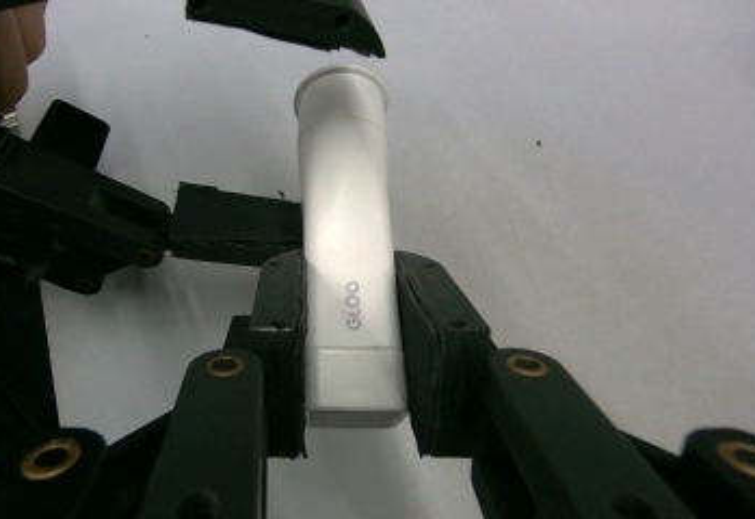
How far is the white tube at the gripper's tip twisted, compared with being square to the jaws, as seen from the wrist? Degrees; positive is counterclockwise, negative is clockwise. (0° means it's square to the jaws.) 2
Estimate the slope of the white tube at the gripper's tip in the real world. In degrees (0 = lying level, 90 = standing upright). 4 degrees
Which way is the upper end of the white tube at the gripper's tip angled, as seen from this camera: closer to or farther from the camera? farther
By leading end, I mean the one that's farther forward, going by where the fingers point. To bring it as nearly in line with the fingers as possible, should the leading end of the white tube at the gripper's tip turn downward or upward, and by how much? turn it down by 47 degrees
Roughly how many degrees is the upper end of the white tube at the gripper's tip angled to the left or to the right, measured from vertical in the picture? left by 3 degrees
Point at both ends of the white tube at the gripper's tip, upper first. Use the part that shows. <337, 65> and <359, 428>
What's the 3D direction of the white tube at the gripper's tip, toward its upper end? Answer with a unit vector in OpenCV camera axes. (-0.08, -0.91, 0.41)
